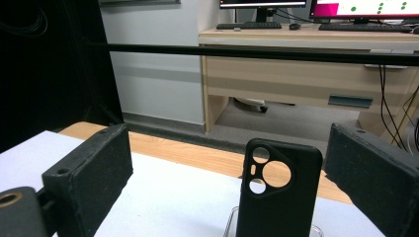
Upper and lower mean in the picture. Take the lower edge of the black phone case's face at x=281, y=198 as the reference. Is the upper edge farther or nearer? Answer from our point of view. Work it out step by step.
Normal (right, down, forward): (-0.30, 0.12, -0.95)
Result: Nearer.
